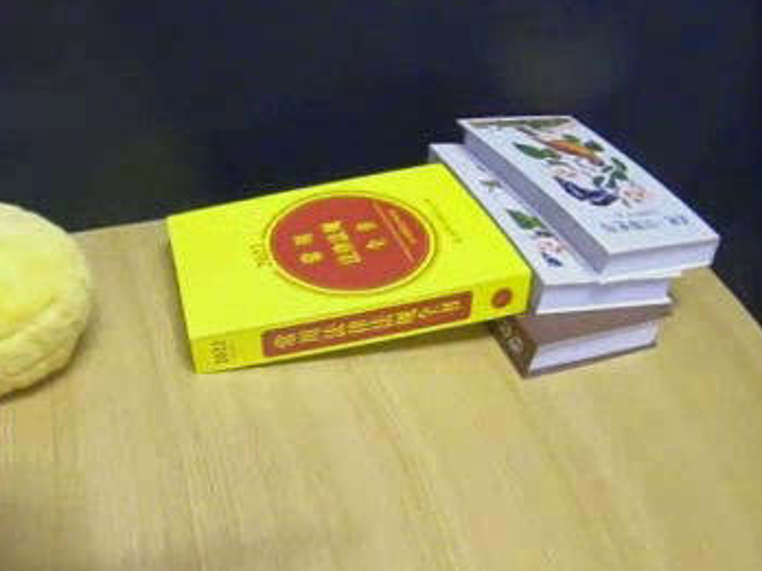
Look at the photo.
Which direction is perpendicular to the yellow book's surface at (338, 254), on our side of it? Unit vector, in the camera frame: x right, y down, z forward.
[0.00, -0.77, -0.63]

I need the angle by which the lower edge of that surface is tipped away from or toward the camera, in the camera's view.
53 degrees toward

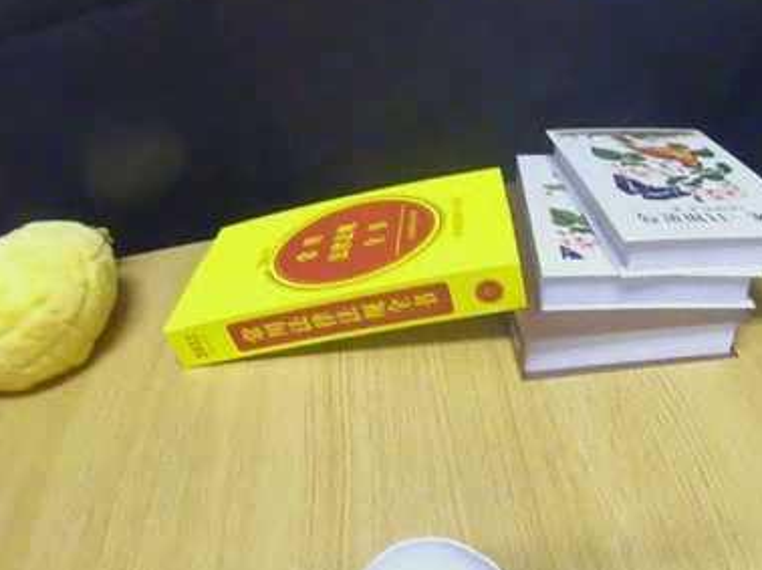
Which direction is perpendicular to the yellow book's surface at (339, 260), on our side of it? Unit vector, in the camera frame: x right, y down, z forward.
[-0.27, -0.80, -0.53]

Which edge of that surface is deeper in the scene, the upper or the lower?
upper

